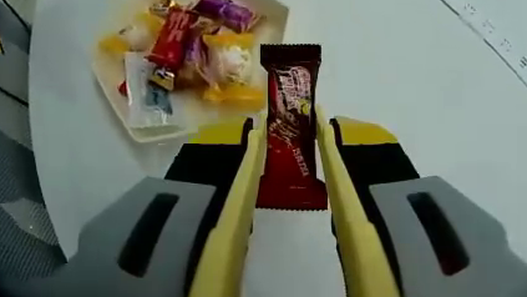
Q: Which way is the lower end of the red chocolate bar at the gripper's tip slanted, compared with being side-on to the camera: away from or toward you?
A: Toward.
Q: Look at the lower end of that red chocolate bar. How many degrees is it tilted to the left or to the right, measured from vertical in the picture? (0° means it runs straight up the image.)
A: 0°.
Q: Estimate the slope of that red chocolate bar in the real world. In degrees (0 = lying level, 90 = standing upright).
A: 3°.
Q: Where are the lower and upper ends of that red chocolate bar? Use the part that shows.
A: <290, 211> and <291, 44>
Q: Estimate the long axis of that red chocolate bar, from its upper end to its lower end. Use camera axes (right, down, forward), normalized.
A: (-0.04, 0.99, -0.15)
